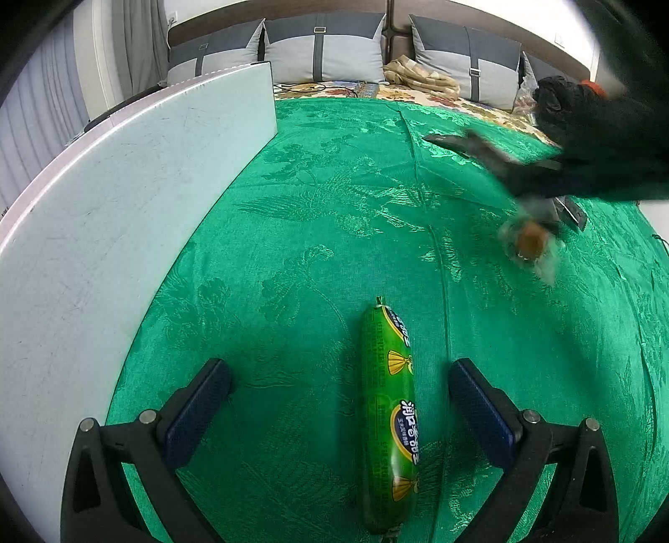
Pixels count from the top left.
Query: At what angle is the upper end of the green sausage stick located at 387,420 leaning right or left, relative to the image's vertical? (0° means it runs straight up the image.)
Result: 0°
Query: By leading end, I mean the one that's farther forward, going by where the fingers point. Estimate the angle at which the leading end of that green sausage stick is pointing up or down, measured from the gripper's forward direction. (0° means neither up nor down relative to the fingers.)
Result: up by 41°
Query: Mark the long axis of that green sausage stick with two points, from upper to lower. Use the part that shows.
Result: 383,296 and 383,540
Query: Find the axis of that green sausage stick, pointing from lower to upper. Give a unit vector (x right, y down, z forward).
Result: x=0.05, y=-0.80, z=0.60
